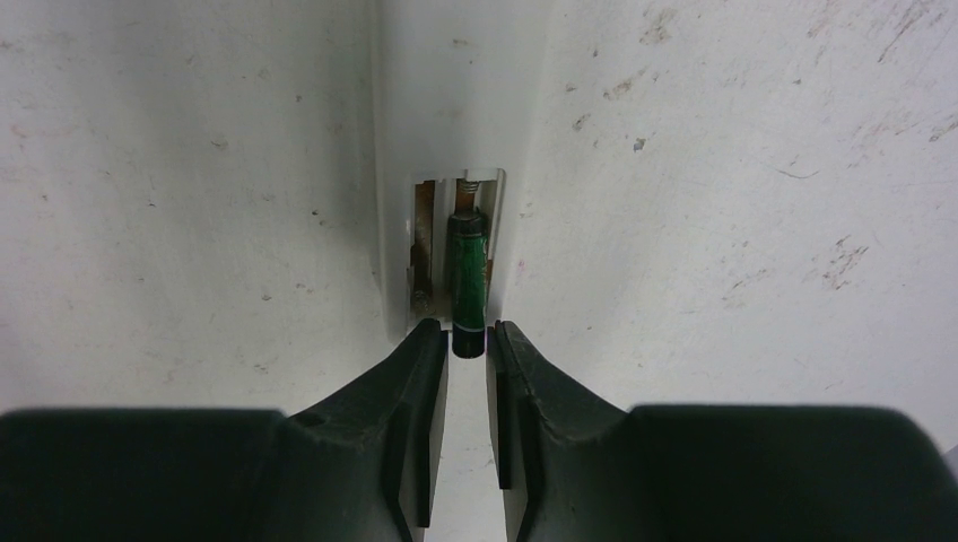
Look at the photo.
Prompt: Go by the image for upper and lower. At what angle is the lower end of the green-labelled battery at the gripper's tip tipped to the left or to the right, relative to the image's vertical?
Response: 0 degrees.

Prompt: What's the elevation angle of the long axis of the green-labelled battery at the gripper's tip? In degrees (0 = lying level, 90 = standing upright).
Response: 19 degrees.

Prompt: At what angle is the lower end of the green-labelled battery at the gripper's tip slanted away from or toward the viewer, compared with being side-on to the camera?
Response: Away by 24 degrees.

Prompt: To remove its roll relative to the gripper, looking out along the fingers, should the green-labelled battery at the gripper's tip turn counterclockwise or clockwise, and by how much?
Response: 0 degrees.

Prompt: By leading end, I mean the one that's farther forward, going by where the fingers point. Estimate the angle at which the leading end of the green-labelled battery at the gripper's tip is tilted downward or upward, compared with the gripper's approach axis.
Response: Up by 62 degrees.

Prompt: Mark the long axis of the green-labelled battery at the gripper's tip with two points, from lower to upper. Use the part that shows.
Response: (468,357) and (467,210)

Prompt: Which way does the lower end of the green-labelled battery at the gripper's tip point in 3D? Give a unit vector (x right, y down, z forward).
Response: (-0.01, 0.93, 0.37)

